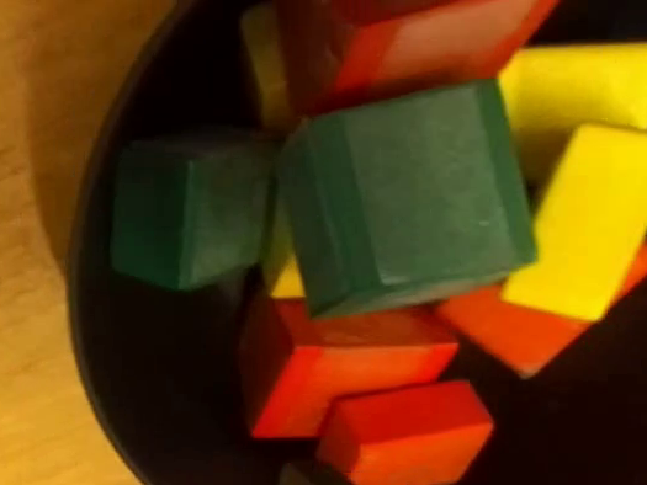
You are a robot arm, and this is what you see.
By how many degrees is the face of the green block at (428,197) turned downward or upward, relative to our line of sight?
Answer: 5° up
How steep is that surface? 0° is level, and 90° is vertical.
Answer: 19°
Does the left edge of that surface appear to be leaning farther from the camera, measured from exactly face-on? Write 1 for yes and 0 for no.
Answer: 0
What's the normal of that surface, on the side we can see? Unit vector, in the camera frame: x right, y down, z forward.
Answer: x=0.28, y=-0.05, z=-0.96
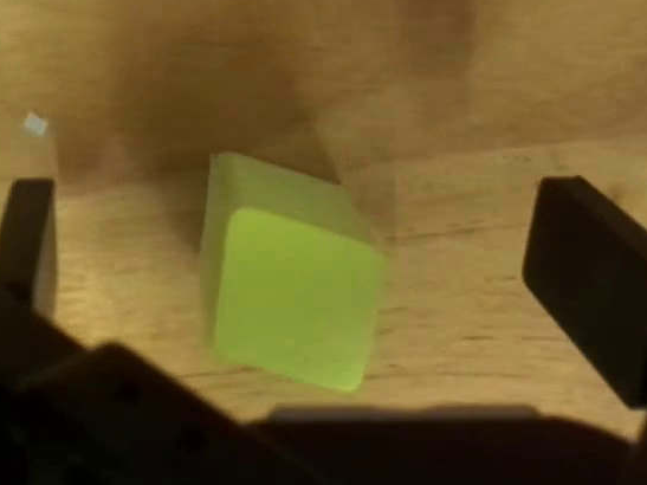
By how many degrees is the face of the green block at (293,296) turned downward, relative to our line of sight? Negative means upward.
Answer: 25
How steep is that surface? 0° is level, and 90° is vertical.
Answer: 6°
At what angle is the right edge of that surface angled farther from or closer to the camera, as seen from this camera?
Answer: 3° farther
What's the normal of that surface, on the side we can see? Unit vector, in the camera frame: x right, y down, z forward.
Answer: x=0.08, y=0.36, z=-0.93
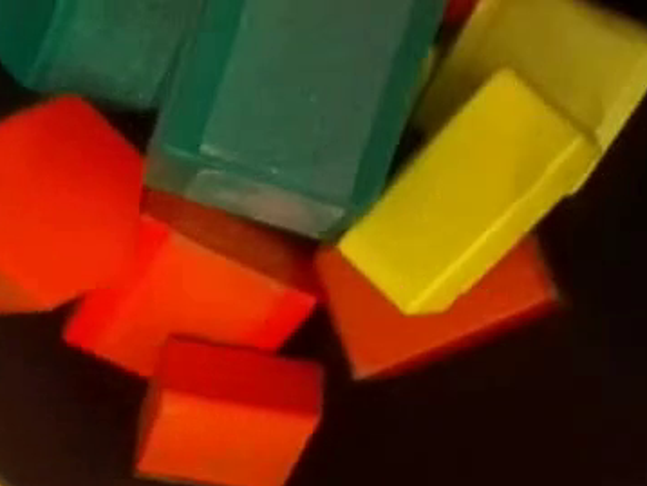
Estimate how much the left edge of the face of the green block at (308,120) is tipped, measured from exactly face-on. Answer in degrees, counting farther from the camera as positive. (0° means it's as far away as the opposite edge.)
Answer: -9
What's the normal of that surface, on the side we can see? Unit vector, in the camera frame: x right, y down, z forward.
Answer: x=0.17, y=0.13, z=-0.98
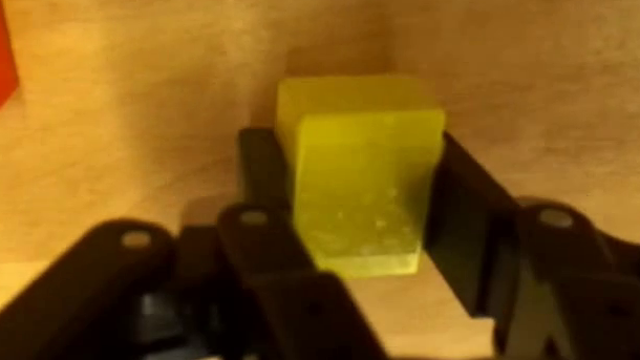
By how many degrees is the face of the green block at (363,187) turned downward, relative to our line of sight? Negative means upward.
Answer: 27
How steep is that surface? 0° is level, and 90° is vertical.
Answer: 9°
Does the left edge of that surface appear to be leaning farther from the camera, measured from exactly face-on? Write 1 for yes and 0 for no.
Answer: 0
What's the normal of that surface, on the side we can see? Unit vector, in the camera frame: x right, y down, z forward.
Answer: x=0.16, y=0.44, z=-0.89
